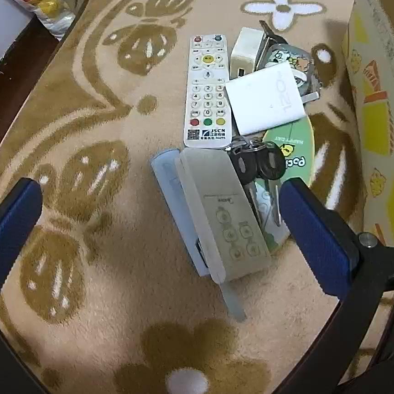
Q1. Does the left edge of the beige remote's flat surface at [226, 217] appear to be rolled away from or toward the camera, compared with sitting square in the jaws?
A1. Toward the camera

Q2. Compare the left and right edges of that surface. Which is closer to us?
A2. The left edge

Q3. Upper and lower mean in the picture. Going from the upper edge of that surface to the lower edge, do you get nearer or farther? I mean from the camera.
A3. Nearer

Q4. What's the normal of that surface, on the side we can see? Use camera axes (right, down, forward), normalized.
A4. [0.52, -0.47, -0.71]

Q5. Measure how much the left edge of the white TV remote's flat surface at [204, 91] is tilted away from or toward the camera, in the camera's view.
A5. Away from the camera by 7 degrees

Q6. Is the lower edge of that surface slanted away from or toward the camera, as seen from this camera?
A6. Toward the camera

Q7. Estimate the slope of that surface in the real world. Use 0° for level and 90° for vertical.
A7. 2 degrees

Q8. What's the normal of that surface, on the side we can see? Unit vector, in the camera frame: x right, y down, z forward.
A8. [-0.10, -0.31, -0.94]

